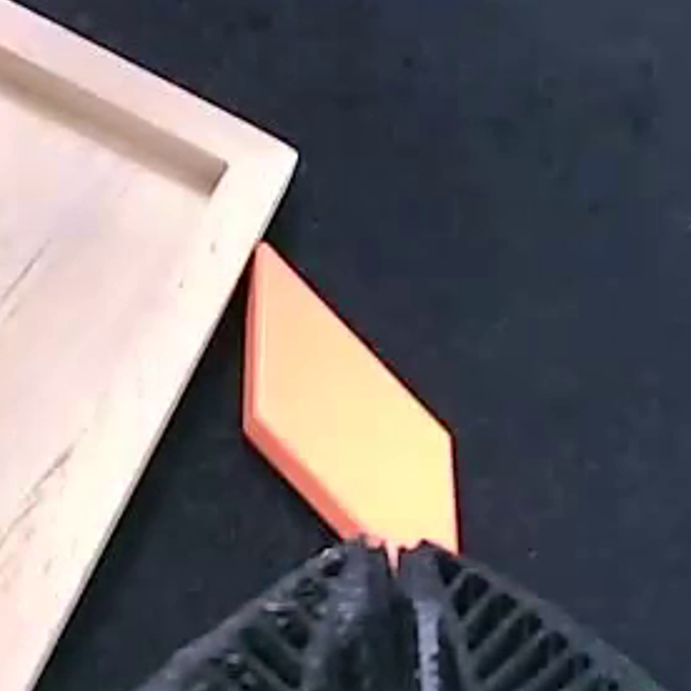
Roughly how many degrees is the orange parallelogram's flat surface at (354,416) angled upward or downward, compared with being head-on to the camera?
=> upward by 33 degrees
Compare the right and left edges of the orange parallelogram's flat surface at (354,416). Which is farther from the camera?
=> the right edge
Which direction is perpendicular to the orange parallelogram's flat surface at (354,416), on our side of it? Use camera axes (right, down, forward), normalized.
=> x=0.42, y=-0.53, z=-0.73
